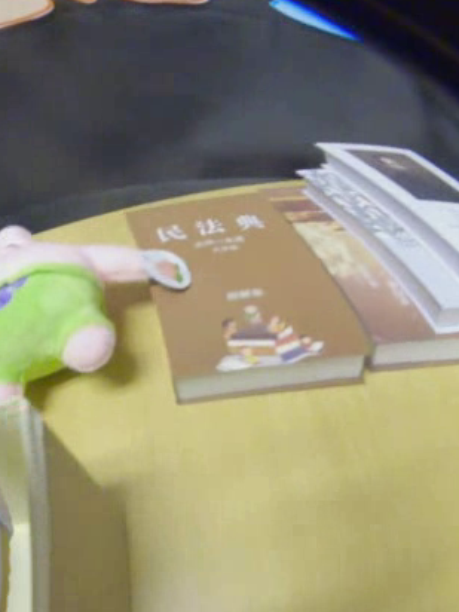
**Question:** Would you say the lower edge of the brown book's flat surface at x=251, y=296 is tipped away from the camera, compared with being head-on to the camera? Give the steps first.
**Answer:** Normal (right, down, forward): (-0.10, -0.71, -0.70)
Result: nope

